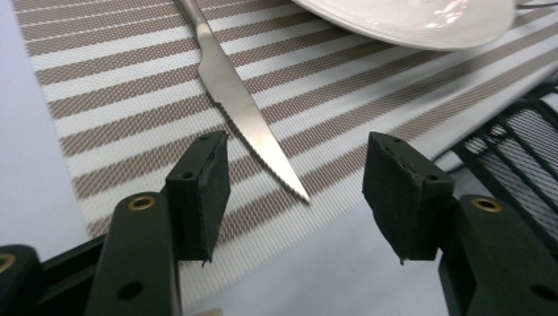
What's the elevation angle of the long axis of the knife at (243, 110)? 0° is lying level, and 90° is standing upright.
0 degrees.
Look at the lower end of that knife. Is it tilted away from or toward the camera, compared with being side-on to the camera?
Toward.
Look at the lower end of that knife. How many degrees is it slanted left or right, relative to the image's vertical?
31 degrees right.
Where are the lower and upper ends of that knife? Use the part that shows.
(301, 205) and (176, 0)
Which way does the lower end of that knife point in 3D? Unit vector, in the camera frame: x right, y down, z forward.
[0.49, 0.80, -0.35]
